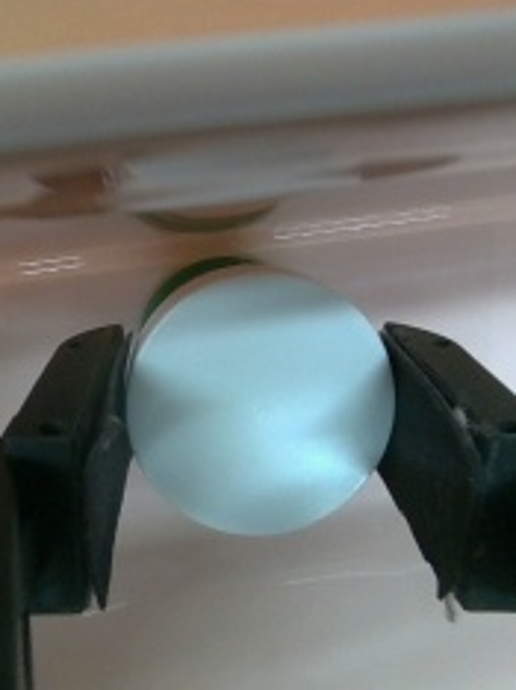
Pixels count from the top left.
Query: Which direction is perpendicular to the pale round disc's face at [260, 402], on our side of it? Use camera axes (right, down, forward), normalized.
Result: (0.14, 0.15, -0.98)
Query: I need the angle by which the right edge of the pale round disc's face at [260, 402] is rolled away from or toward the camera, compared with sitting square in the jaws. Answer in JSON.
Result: {"direction": "away", "degrees": 3}
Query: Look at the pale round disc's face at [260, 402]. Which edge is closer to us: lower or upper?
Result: upper
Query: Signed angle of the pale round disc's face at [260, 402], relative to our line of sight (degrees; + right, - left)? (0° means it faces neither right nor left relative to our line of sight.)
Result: 9
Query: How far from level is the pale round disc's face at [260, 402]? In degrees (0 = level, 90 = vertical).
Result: 2°
